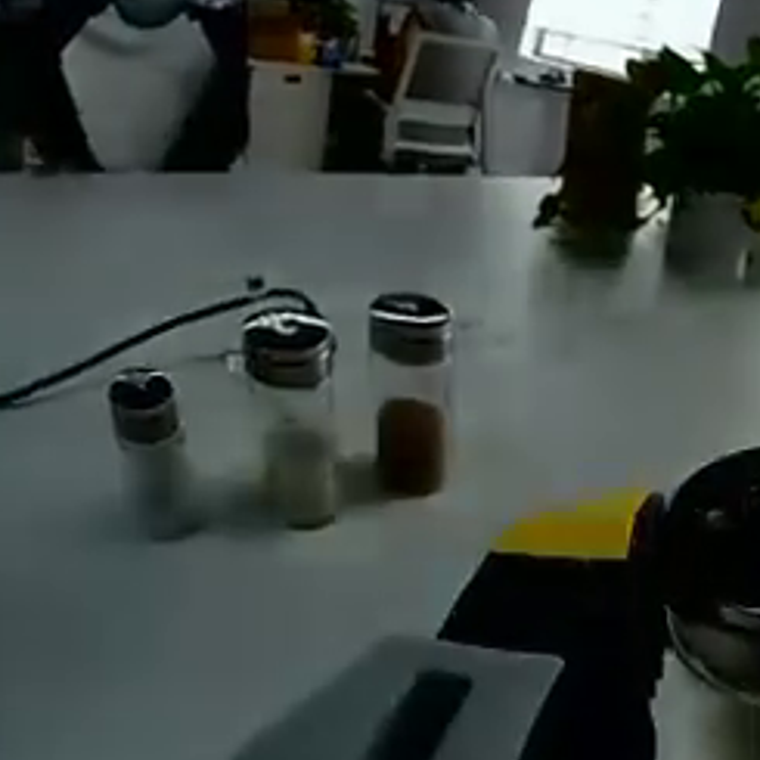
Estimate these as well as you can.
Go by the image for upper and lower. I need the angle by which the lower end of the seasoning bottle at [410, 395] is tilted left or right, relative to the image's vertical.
0 deg
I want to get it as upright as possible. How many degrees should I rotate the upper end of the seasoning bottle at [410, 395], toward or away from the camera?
turn it 2 deg toward the camera
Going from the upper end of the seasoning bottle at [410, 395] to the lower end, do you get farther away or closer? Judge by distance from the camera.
farther away
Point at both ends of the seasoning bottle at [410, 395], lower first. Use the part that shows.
[413, 496] and [412, 293]
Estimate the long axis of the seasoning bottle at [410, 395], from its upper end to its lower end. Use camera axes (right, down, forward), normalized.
x=-0.02, y=0.88, z=0.47
